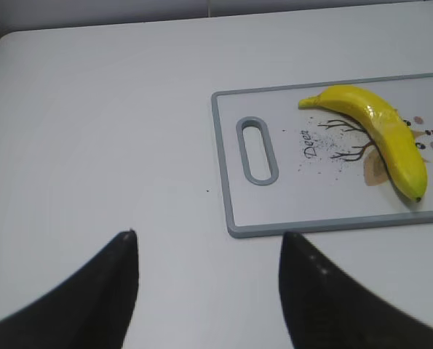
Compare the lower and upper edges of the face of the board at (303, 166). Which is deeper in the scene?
Upper.
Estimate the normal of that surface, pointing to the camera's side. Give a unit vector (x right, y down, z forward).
(-0.03, -0.61, -0.80)
